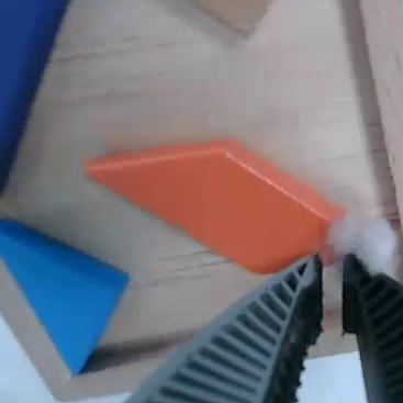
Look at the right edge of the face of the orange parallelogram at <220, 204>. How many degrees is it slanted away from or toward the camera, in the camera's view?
Toward by 15 degrees
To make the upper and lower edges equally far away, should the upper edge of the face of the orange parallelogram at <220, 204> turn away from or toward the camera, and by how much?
Turn it away from the camera by 29 degrees
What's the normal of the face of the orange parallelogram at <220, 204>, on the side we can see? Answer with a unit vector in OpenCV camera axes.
[-0.26, 0.46, -0.85]
